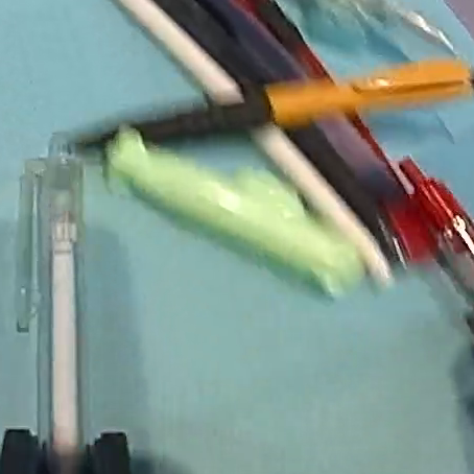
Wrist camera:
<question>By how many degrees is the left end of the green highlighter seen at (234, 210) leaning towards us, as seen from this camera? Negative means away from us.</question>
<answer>6</answer>
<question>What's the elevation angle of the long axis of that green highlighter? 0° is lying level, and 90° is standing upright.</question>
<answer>0 degrees</answer>
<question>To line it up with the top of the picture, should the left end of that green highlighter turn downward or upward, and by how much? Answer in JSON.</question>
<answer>{"turn": "down", "degrees": 25}</answer>
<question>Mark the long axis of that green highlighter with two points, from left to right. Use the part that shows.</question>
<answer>(103, 152) and (363, 273)</answer>
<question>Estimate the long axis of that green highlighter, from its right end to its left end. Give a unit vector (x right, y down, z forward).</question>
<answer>[-0.90, -0.41, -0.12]</answer>
